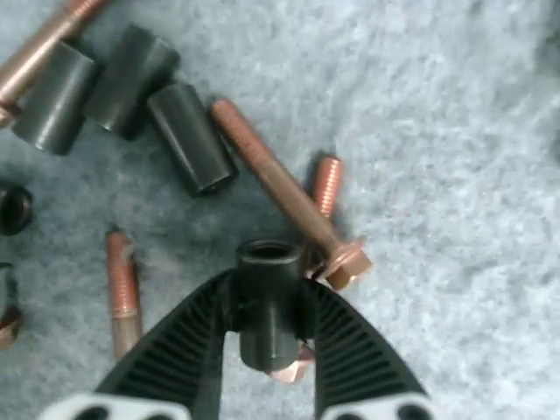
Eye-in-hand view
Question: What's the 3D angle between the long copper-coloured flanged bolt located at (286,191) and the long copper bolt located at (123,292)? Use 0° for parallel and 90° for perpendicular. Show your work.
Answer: Ends: lower (357,278); upper (214,102)
Axis, upper to lower (right, down, forward): x=0.62, y=0.77, z=-0.13
Other ends: upper (117,230); lower (130,357)
Other axis, lower to upper: x=-0.10, y=-0.99, z=0.00
Result: 34 deg.

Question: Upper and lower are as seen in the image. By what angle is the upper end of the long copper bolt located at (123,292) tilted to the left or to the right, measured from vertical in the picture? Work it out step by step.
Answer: Ends: upper (117,230); lower (130,357)
Result: Left by 6 deg.

